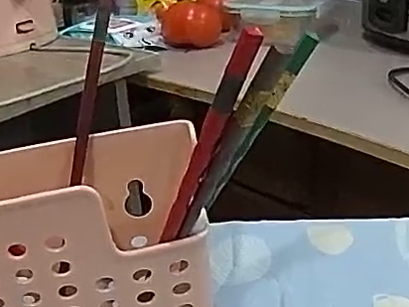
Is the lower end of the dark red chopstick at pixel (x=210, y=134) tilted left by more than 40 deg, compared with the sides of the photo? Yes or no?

No

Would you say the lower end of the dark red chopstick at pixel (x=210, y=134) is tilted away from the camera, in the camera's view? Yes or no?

Yes

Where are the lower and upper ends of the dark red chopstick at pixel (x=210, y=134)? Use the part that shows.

(x=166, y=242) and (x=255, y=27)

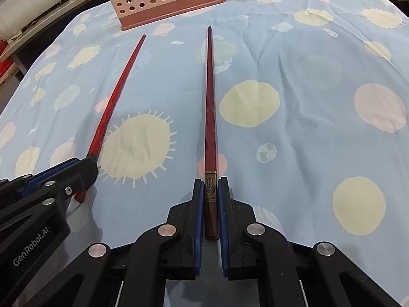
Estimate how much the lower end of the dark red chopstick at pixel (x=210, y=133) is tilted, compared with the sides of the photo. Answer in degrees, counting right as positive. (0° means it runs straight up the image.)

1

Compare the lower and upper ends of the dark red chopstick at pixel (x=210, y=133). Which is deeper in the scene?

The upper end

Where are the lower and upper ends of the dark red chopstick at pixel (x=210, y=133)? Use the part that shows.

(x=211, y=240) and (x=209, y=26)

